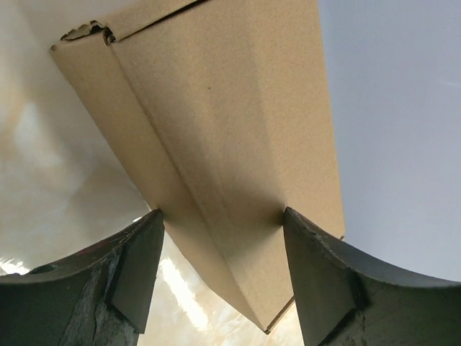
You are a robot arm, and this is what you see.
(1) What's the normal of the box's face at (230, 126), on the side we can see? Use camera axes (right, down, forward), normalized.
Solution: [0.62, 0.28, -0.73]
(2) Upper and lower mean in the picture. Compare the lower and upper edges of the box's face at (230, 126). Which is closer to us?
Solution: the upper edge
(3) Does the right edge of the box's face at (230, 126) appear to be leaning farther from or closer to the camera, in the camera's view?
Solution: farther from the camera
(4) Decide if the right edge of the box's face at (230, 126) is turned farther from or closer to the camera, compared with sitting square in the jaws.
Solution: farther from the camera
